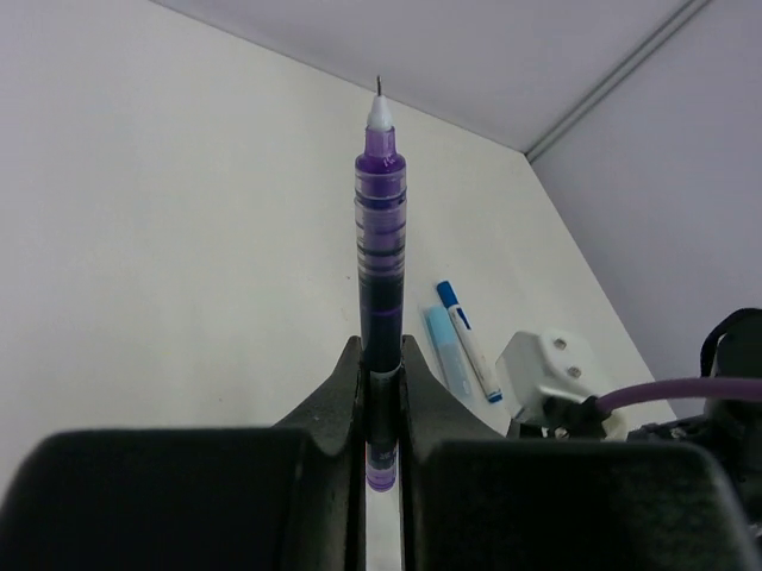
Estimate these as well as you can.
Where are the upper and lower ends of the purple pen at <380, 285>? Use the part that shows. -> <377, 79> and <383, 490>
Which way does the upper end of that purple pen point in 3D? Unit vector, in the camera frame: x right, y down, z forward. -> (-0.01, -0.84, -0.55)
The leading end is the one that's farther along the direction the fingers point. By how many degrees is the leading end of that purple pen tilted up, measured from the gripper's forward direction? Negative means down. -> 73
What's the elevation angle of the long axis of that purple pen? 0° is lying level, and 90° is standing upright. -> 52 deg
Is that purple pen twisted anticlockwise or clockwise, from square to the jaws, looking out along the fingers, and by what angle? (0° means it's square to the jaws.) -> 0 deg
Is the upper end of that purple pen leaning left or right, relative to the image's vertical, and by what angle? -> left by 1 deg
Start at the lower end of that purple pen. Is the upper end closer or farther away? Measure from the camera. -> closer
